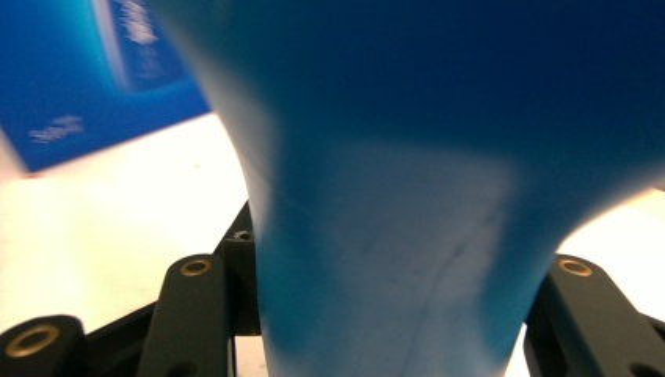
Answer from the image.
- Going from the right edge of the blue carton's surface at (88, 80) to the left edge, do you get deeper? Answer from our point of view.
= no
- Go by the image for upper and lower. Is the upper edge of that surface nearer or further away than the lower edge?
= nearer
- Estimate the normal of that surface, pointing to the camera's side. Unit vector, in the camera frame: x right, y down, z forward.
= [0.70, 0.49, -0.52]
